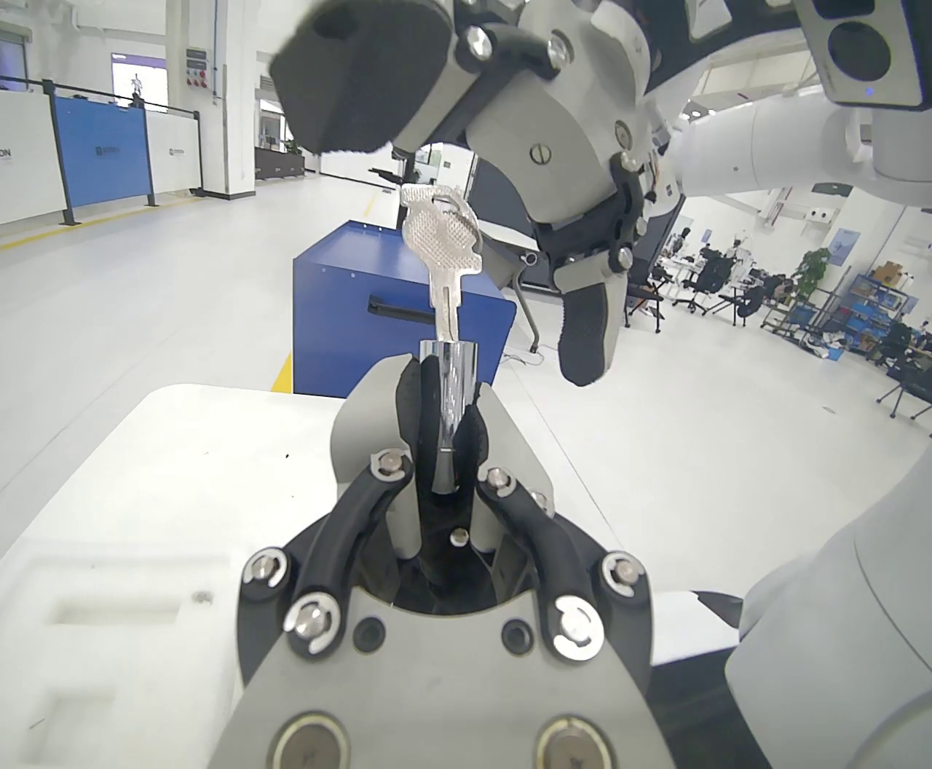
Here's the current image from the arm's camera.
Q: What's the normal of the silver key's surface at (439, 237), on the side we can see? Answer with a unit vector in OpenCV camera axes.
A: [0.10, 0.09, -0.99]
